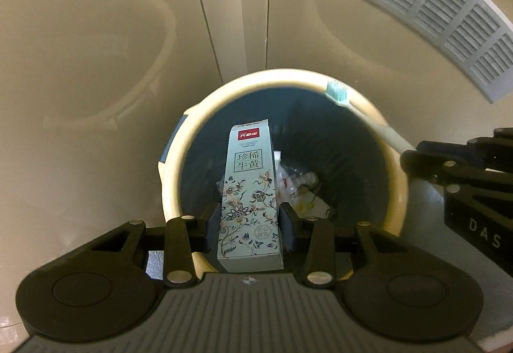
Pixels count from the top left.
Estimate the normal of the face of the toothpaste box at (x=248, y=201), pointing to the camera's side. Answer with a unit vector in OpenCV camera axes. [-0.20, -0.69, -0.70]
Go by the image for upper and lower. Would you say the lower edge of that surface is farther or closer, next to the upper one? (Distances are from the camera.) Closer
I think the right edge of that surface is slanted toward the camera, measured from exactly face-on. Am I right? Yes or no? Yes
